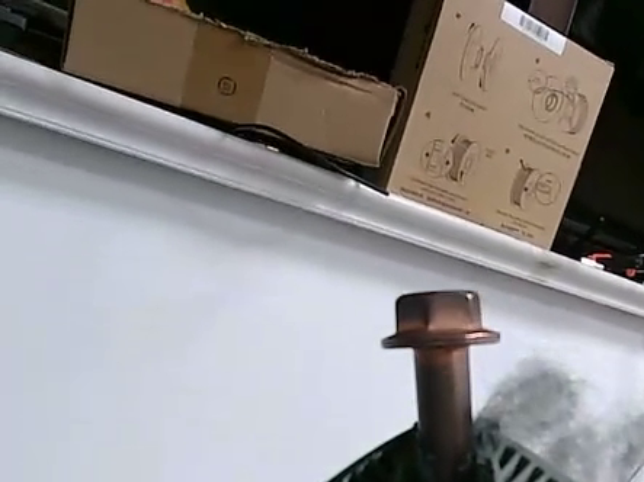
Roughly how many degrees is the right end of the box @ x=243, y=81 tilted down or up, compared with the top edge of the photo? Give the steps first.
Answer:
Ends: right x=392, y=126; left x=68, y=29
Result: down by 17°
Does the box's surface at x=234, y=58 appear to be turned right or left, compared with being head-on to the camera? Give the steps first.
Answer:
Normal (right, down, forward): (0.32, 0.13, -0.94)
Result: right
